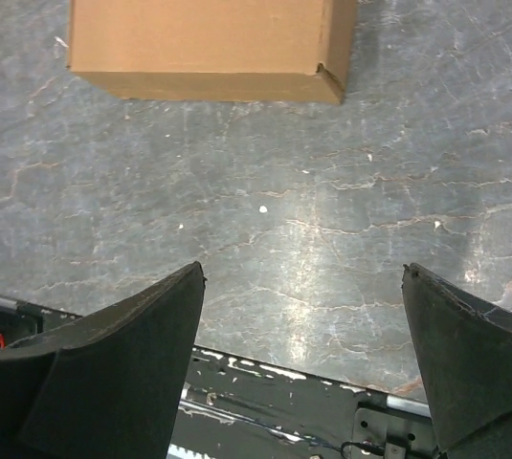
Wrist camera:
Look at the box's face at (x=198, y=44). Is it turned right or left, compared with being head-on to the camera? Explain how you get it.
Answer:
Normal (right, down, forward): [-0.46, 0.04, -0.89]
Result: left
